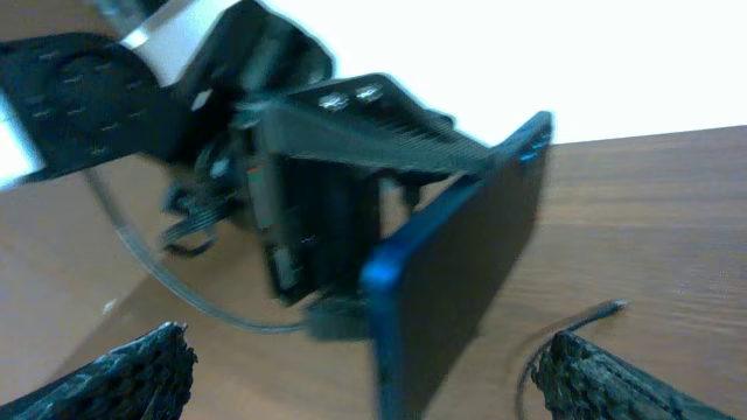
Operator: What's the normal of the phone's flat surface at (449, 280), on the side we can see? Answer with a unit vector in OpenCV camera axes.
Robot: x=0.79, y=0.22, z=-0.57
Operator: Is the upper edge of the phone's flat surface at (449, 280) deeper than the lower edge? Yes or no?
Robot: No.
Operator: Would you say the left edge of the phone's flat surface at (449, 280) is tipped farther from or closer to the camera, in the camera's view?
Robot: Closer.
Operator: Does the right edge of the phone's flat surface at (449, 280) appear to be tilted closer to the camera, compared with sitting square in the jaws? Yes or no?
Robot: No.
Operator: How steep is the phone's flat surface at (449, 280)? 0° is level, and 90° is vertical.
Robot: 79°.
